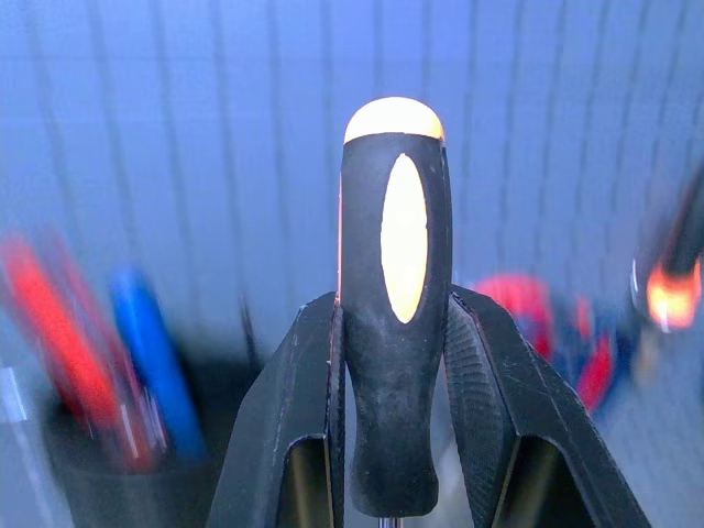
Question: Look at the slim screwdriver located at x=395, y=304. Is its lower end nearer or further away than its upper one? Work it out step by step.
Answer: Ends: lower x=387, y=526; upper x=402, y=98
Axis, upper to lower (right, down, forward): [-0.02, 0.99, 0.12]
Result: further away

